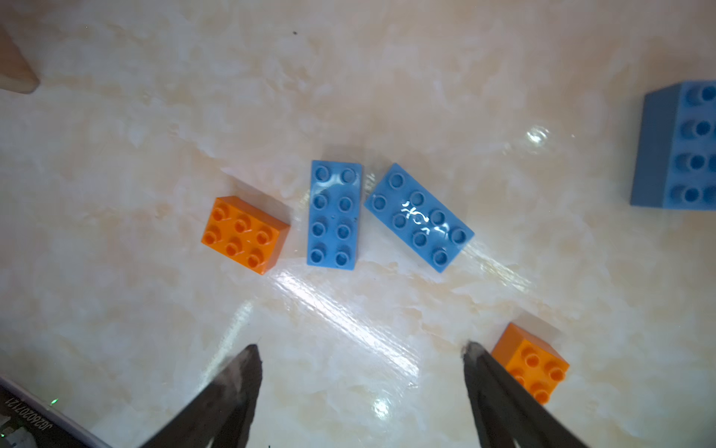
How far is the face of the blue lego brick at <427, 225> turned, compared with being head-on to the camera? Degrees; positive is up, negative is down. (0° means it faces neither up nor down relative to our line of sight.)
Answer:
-7
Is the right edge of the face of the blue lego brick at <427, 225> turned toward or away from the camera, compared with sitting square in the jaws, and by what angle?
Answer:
Toward the camera by 7°.
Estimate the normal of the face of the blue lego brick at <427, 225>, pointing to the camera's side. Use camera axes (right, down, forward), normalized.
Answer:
x=-0.12, y=0.12, z=-0.99
